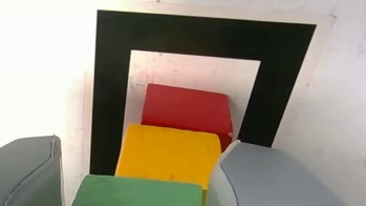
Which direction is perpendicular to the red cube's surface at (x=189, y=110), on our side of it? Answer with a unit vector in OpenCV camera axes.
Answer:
[0.16, -0.88, -0.44]
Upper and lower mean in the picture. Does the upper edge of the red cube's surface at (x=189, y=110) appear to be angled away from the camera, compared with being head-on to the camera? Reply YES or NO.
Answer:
YES
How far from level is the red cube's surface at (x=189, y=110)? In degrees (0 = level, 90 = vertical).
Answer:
89 degrees
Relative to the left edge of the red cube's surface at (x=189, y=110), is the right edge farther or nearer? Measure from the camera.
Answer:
farther
